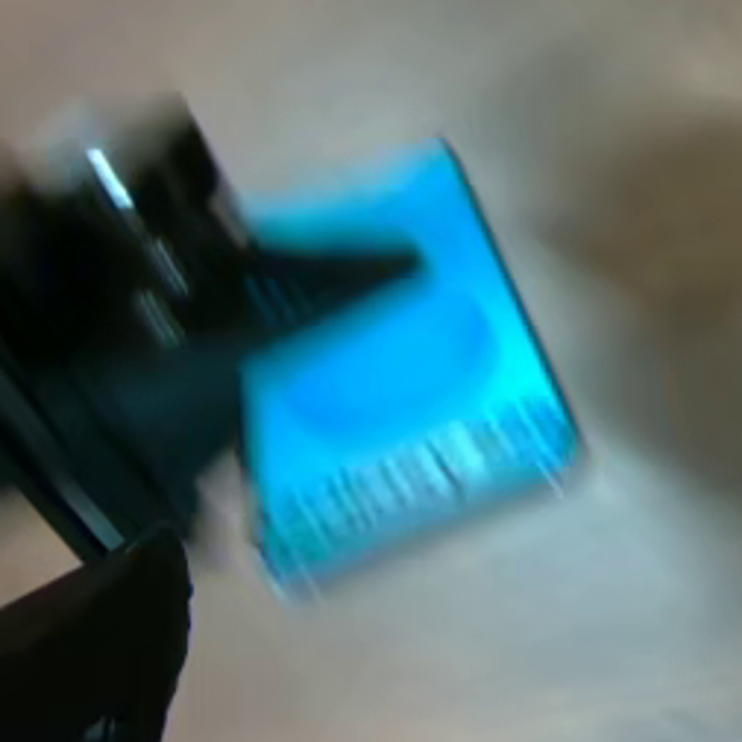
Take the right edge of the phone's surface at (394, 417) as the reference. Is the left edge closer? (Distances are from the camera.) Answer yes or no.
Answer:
no
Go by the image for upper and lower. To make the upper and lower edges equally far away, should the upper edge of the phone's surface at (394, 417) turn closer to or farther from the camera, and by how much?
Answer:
turn it 45° closer to the camera
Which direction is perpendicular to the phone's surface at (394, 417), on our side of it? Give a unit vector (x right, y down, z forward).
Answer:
(-0.38, -0.69, -0.62)
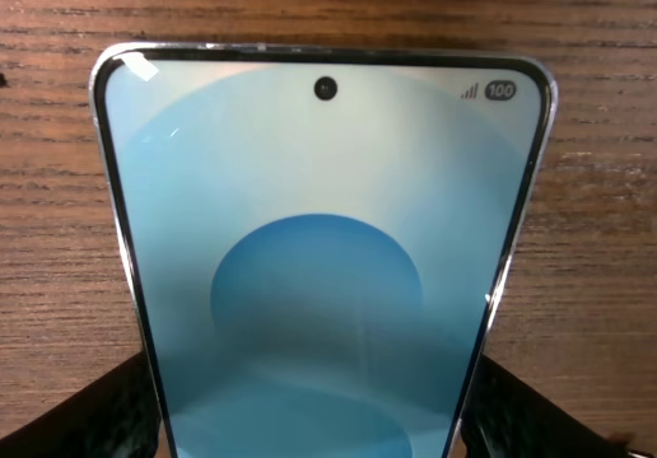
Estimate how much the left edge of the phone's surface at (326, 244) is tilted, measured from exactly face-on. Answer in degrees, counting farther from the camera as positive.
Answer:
-4
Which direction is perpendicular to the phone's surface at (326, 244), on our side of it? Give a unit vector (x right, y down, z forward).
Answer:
(0.06, 0.39, -0.92)
